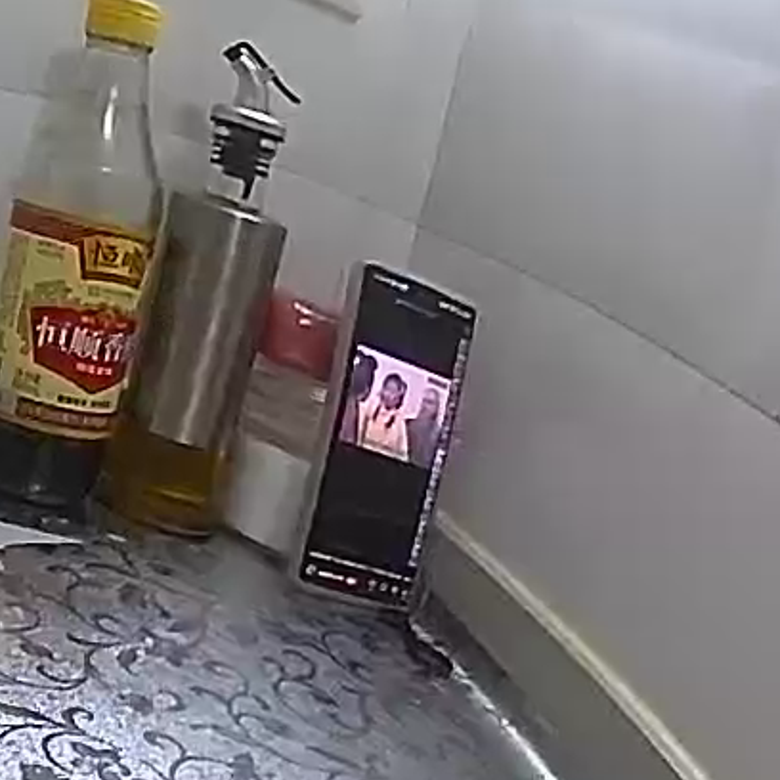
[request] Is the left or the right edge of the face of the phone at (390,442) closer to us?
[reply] the left edge
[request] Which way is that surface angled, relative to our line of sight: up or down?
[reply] down
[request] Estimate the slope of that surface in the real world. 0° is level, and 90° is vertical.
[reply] 79°
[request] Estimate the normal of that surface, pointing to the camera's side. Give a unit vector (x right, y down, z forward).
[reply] x=0.61, y=0.16, z=-0.78
